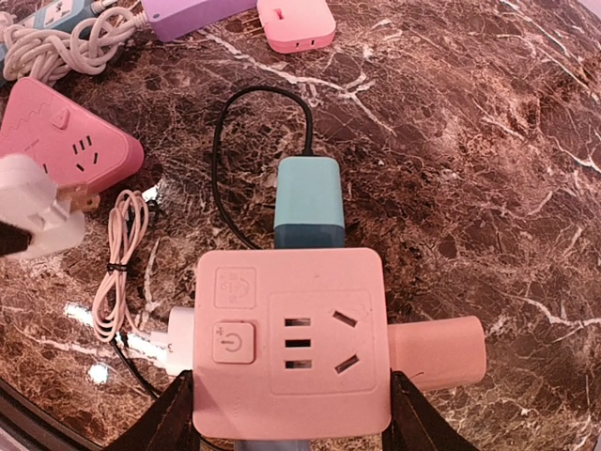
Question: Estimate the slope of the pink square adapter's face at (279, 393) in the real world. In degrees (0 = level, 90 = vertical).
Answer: 16 degrees

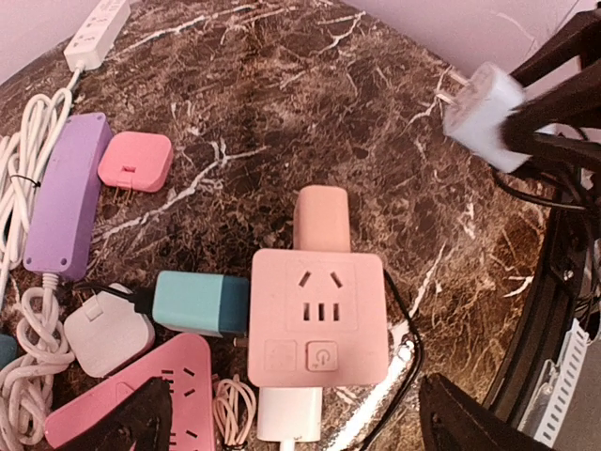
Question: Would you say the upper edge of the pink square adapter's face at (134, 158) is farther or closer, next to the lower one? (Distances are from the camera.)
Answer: farther

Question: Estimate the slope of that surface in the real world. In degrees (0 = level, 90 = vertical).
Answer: 2 degrees

